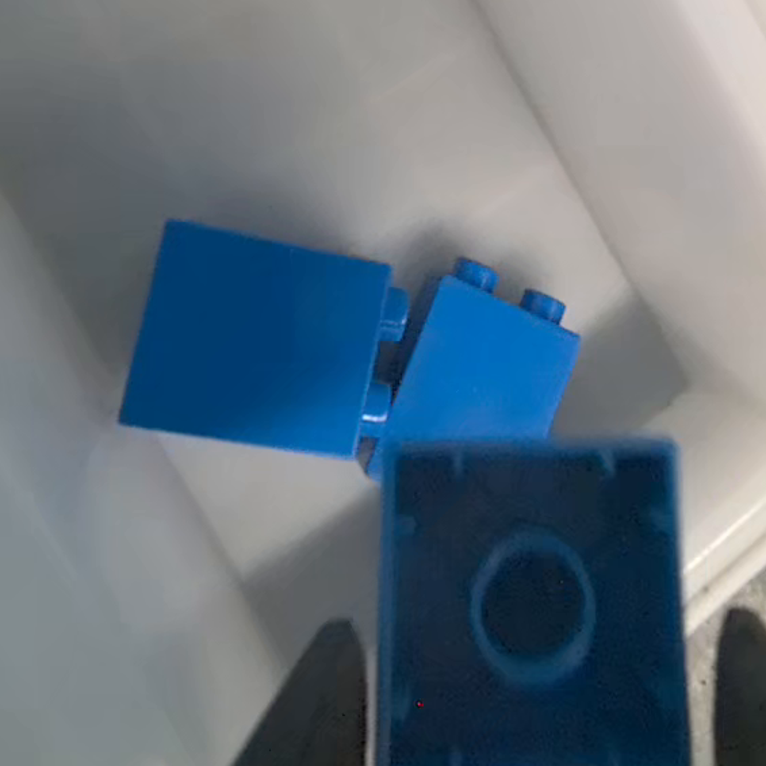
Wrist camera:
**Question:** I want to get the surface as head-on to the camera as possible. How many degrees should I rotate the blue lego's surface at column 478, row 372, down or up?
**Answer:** Turn it 7° up.

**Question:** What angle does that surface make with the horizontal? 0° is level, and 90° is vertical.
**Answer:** 5°.

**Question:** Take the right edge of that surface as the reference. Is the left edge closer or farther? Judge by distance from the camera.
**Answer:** Closer.

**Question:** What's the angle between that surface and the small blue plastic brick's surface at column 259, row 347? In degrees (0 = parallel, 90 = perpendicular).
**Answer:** 7°.

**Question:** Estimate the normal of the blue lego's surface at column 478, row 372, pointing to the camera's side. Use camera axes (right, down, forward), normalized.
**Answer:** [0.21, 0.13, -0.97]

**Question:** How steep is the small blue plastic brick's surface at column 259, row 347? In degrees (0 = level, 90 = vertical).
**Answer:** 2°.

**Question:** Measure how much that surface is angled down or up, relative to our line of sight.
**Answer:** 5° down.

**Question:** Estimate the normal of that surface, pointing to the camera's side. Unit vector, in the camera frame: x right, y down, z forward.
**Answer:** [0.09, 0.13, -0.99]

